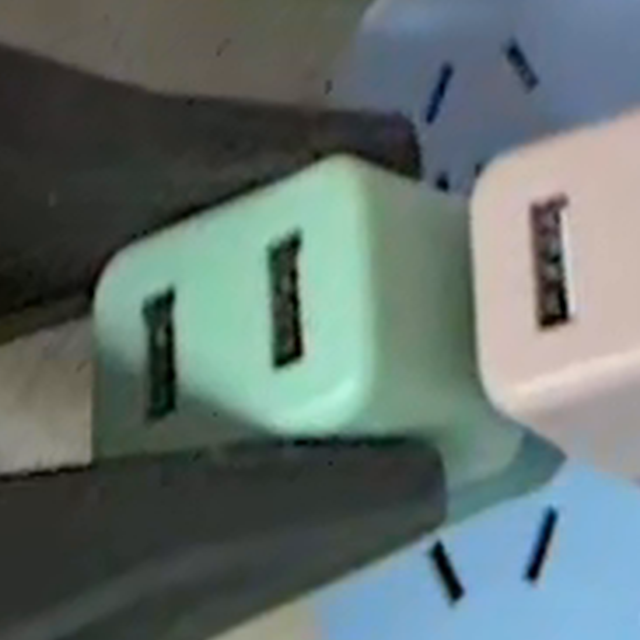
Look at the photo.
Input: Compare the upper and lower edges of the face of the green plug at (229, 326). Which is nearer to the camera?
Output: lower
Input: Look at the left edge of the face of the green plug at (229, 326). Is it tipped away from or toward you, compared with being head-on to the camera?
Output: away
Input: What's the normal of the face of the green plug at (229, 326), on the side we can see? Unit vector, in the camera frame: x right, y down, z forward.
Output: [-0.55, -0.19, -0.82]
